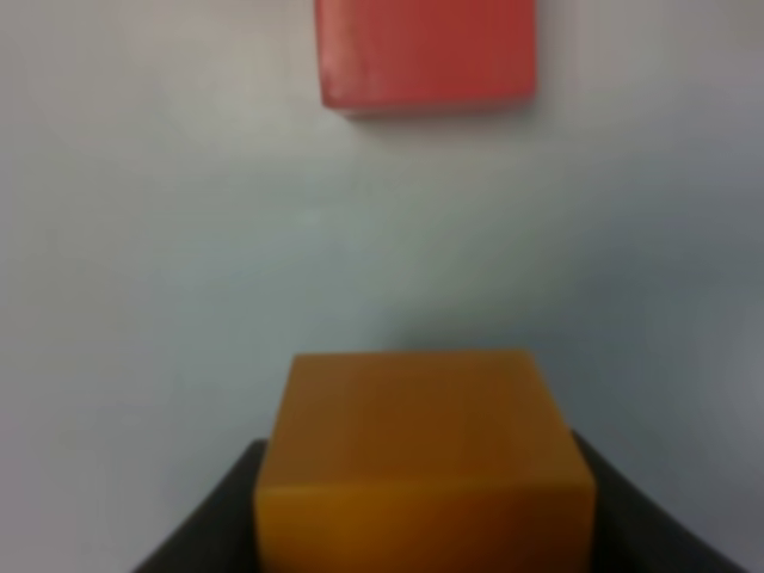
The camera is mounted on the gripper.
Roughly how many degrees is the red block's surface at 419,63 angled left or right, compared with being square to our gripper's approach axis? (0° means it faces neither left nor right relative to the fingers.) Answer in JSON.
{"direction": "left", "degrees": 3}

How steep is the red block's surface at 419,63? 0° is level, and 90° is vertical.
3 degrees

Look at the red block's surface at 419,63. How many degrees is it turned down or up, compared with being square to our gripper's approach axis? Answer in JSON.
{"direction": "up", "degrees": 11}

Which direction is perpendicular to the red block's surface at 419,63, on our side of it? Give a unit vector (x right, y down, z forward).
[-0.05, 0.20, -0.98]

